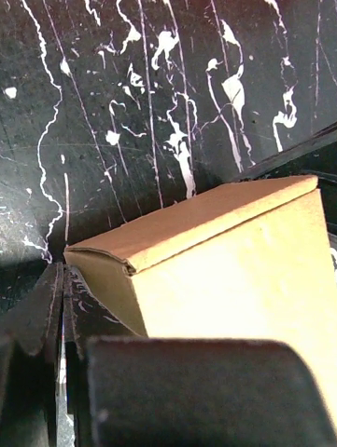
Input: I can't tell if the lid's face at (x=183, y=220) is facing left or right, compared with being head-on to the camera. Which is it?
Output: left
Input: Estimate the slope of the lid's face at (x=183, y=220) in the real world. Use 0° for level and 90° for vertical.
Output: 88°
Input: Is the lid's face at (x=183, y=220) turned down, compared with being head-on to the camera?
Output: nope
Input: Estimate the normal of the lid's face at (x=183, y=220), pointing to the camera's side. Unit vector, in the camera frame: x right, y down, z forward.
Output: x=-0.26, y=-0.94, z=-0.21
